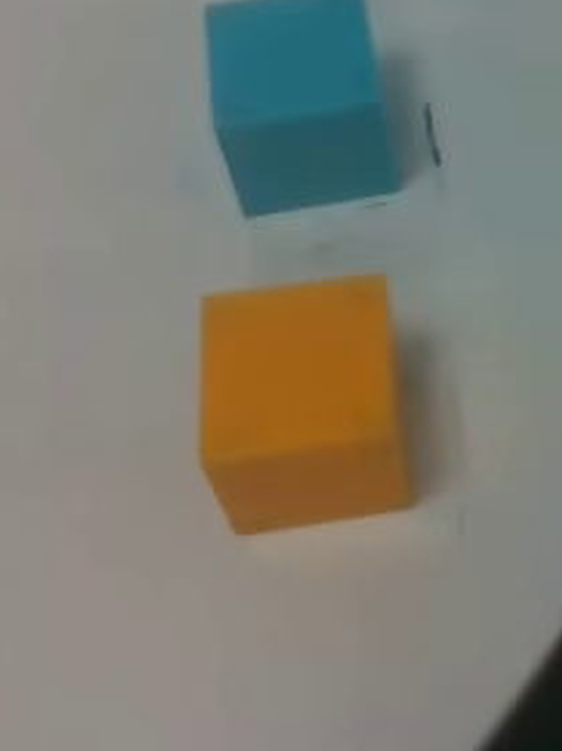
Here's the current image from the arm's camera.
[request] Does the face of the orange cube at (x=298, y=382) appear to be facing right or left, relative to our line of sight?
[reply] left
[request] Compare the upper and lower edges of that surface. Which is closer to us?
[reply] the lower edge
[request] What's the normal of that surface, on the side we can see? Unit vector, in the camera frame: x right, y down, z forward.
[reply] x=-0.16, y=-0.48, z=-0.86
